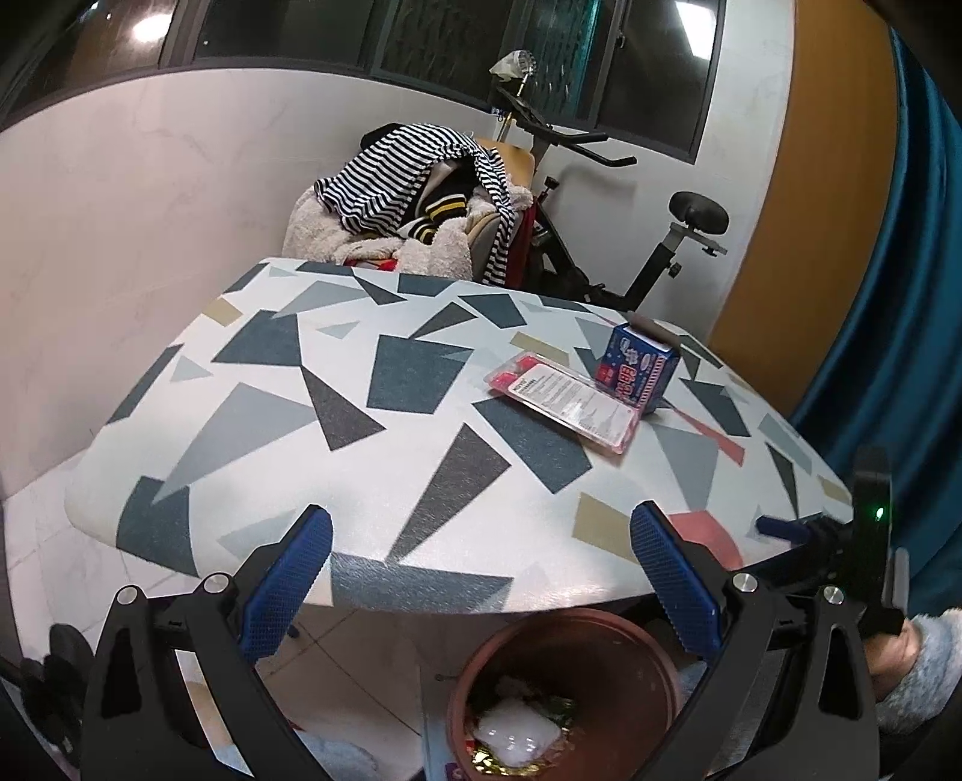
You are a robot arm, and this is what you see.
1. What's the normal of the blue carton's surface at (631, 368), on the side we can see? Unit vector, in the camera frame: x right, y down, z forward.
(-0.80, 0.23, -0.56)
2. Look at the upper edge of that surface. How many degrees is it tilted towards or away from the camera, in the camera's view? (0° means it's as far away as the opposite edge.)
Towards the camera by 12 deg.
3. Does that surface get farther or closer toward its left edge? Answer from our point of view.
Farther.
